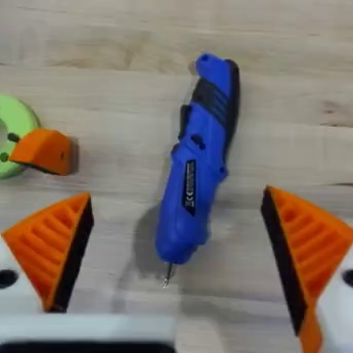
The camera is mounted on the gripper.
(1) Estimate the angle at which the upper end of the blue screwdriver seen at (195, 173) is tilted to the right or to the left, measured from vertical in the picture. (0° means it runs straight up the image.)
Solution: To the right by 15°.
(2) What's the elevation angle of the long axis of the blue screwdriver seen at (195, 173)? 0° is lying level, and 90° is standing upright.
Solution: 3°.
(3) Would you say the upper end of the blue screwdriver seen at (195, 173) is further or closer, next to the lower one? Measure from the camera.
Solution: Further.
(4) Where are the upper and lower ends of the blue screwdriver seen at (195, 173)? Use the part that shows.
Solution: (227, 58) and (164, 286)
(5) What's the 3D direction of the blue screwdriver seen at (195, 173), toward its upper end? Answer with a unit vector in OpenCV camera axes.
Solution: [0.27, -0.95, 0.15]
